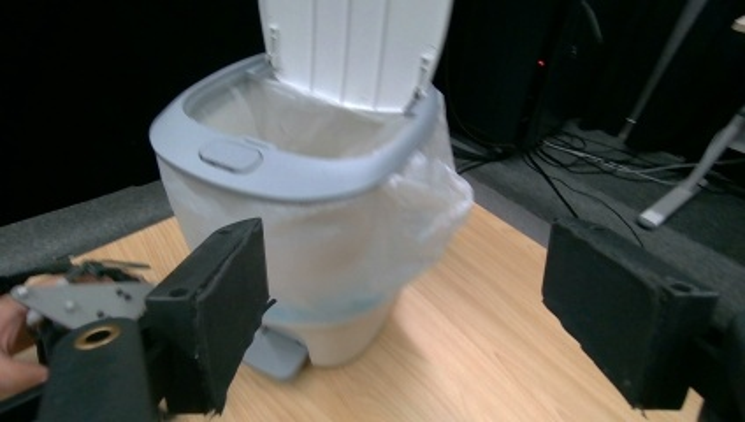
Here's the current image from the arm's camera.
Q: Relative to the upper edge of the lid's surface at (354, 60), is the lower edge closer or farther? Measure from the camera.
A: farther
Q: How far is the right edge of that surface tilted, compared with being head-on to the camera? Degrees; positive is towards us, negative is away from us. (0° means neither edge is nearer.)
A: 25
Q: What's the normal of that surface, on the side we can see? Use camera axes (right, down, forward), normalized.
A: (-0.37, 0.55, -0.75)
